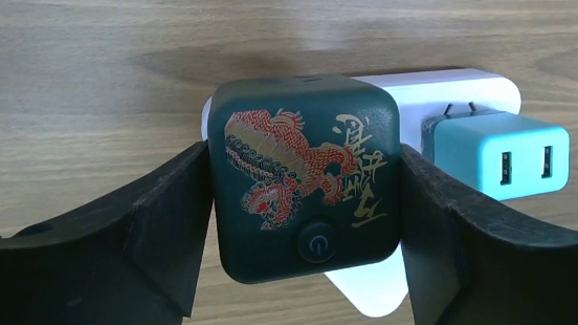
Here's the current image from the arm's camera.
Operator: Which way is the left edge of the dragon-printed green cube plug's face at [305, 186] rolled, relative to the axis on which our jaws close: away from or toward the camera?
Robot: toward
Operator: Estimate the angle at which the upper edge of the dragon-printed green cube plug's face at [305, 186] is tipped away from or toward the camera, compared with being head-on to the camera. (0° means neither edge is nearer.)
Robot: toward by 17°
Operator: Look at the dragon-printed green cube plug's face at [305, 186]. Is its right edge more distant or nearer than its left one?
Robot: more distant
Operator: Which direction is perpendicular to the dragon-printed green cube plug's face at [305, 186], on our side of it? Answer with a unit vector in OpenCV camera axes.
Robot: [0.13, 0.24, -0.96]
